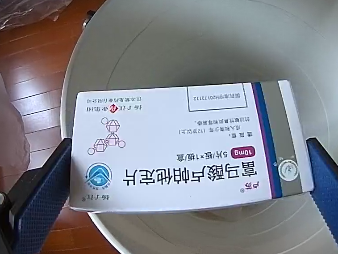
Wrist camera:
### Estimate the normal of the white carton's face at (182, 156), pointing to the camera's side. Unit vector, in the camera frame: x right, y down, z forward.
(-0.05, -0.33, -0.94)

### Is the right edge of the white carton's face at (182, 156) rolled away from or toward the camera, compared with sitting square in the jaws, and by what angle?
0 degrees

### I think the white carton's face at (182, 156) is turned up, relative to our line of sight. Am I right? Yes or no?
Yes

